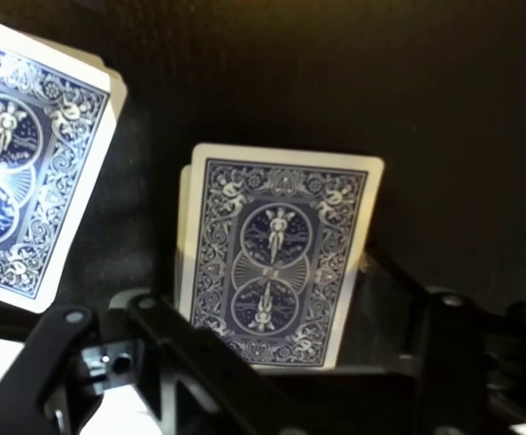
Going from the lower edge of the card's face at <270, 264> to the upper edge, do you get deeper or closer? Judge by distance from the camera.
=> Closer.
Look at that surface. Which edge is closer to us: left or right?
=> The left edge.
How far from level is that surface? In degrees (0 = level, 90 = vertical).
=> 4 degrees.
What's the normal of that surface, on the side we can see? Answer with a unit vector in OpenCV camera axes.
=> x=0.21, y=0.33, z=-0.92
